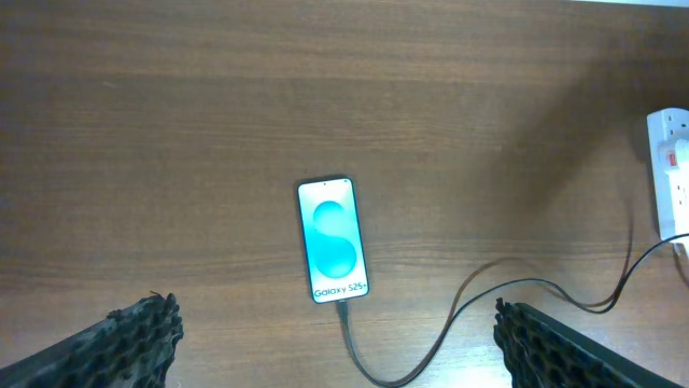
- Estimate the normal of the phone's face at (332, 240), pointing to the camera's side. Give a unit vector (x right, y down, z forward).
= x=0.12, y=-0.12, z=-0.99
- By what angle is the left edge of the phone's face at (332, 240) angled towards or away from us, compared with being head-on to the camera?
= towards us by 5 degrees
